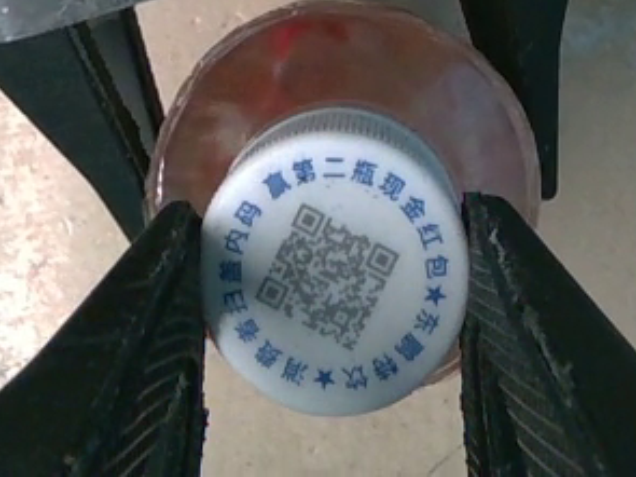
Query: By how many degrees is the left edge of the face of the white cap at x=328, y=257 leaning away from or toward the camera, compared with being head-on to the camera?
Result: Away by 4 deg.
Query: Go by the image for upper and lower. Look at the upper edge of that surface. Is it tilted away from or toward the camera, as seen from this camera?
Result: Toward.
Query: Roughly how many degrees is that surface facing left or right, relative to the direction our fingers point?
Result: Left by 3 deg.
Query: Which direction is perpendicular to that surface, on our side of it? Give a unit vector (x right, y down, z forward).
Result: (-0.08, 0.31, -0.95)
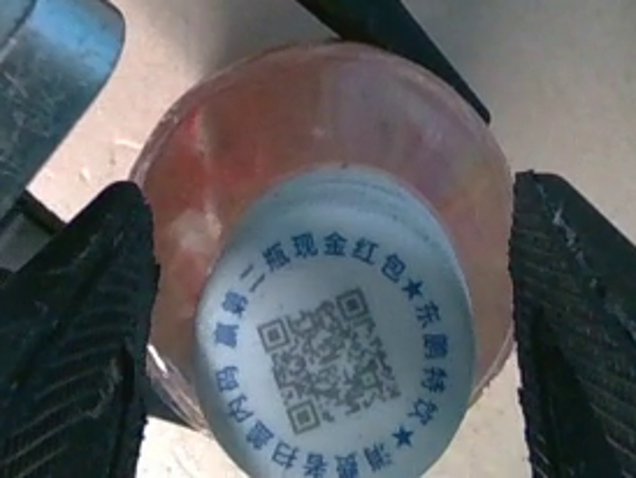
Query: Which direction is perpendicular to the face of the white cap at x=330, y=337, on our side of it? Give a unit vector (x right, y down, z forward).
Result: (0.04, 0.26, -0.96)
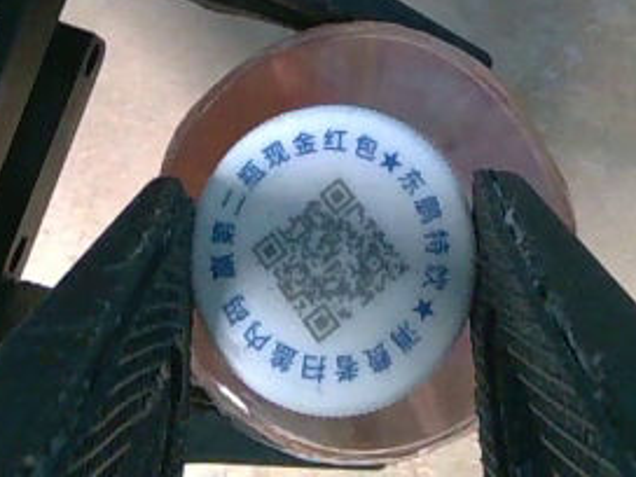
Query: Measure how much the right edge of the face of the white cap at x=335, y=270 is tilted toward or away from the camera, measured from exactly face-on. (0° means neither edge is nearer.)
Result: 0 deg.
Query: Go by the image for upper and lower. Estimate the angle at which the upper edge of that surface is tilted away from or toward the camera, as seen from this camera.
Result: Toward by 7 deg.
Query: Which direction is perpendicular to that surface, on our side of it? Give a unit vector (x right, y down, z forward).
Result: (-0.02, 0.09, -1.00)
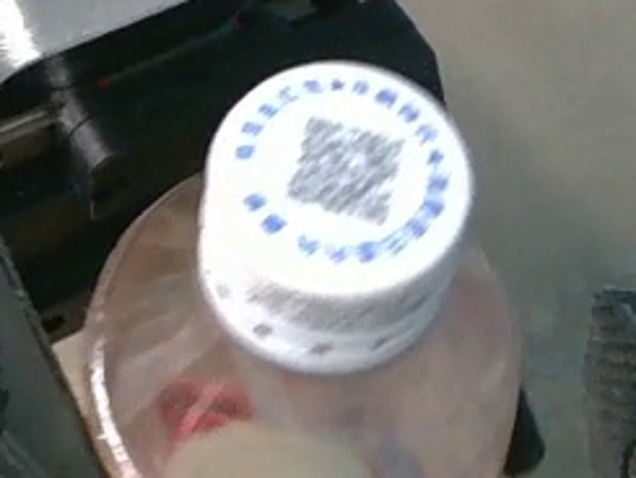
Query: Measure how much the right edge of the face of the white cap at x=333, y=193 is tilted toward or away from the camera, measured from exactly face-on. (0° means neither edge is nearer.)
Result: Away by 10 deg.
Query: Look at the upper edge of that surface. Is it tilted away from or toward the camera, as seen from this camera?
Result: Away.
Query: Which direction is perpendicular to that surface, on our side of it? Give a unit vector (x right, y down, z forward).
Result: (0.14, -0.41, -0.90)
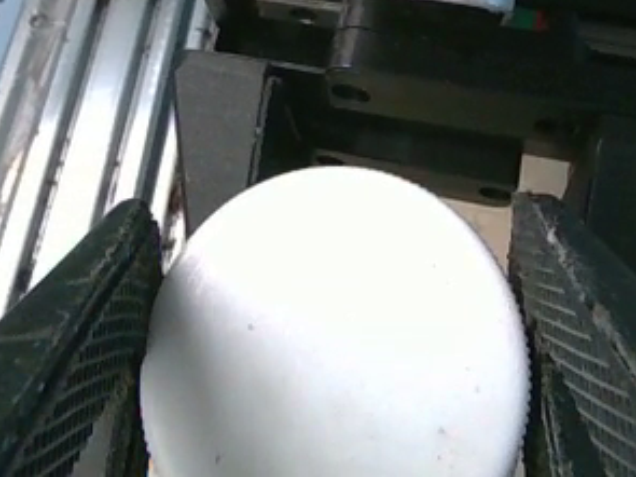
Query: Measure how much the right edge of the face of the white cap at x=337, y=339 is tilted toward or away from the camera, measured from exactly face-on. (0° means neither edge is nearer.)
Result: Toward by 4 deg.
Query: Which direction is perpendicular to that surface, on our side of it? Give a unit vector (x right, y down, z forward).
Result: (-0.10, -0.09, -0.99)
